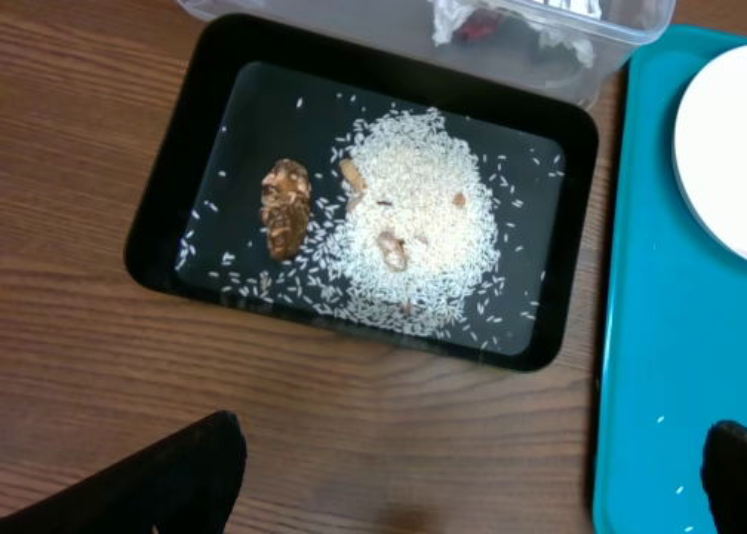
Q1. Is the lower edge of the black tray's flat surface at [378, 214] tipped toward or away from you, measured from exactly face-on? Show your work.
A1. Normal (right, down, forward): x=-0.07, y=-0.15, z=-0.99
Result: toward

